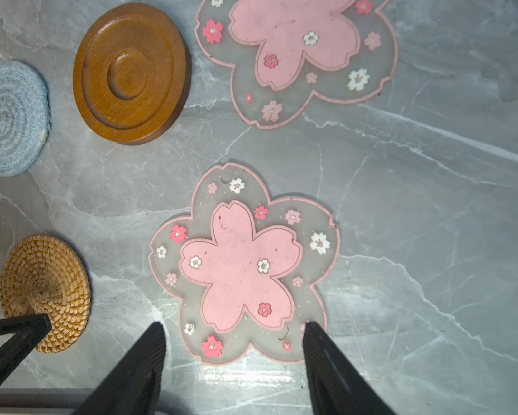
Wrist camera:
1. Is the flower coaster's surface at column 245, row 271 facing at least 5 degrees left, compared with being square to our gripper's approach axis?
yes
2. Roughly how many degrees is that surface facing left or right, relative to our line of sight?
10 degrees left
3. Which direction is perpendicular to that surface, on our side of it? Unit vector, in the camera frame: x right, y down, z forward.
x=-0.12, y=0.03, z=-0.99
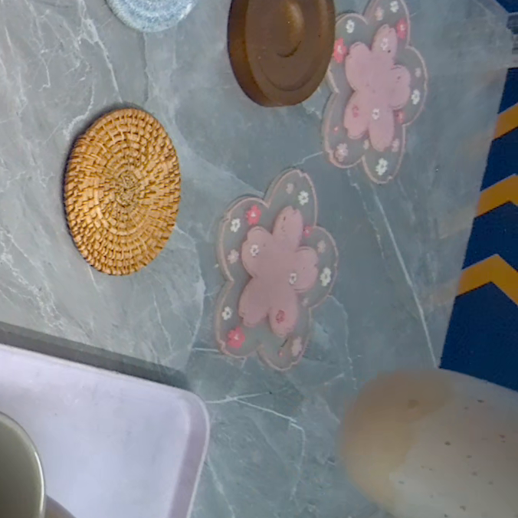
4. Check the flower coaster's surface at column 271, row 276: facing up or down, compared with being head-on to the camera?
down
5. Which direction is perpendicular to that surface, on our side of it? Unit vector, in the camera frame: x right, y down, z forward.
x=0.88, y=0.14, z=-0.46
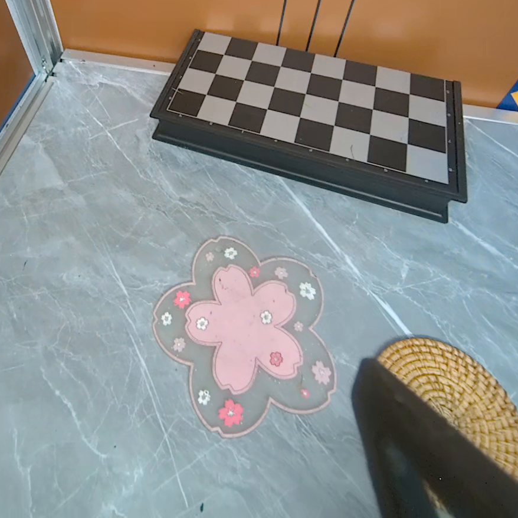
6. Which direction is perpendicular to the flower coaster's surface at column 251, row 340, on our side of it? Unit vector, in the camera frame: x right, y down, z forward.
x=0.13, y=-0.41, z=-0.90
